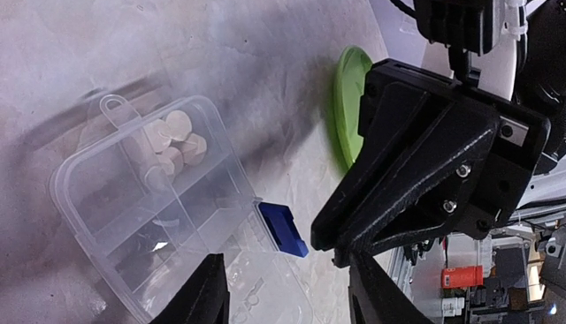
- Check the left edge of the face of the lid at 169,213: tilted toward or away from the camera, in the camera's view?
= Toward
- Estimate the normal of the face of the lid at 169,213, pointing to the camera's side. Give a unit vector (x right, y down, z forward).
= x=0.82, y=-0.11, z=-0.56
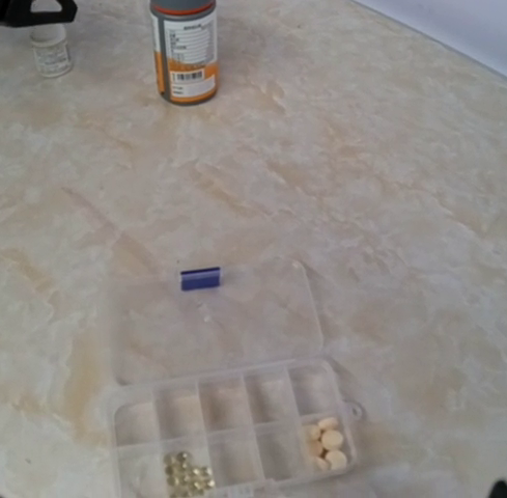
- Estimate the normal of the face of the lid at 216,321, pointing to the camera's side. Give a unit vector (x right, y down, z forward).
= x=0.05, y=-0.59, z=-0.80
